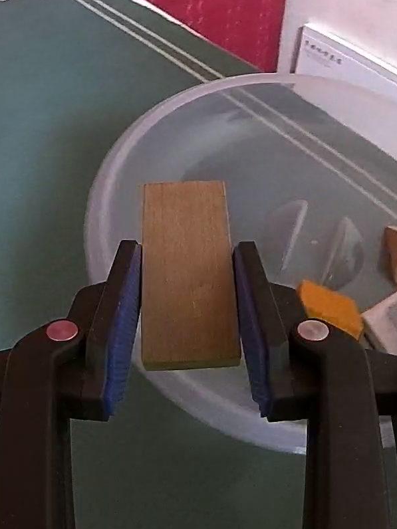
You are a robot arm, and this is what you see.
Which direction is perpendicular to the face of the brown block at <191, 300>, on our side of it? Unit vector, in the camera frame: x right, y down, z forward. [0.06, -0.32, -0.95]
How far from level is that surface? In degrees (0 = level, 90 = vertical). 11°
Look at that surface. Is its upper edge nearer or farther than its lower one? farther
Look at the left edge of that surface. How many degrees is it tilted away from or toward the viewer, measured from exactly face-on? toward by 2°
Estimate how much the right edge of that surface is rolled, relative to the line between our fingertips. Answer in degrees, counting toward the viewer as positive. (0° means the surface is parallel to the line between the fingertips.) -1
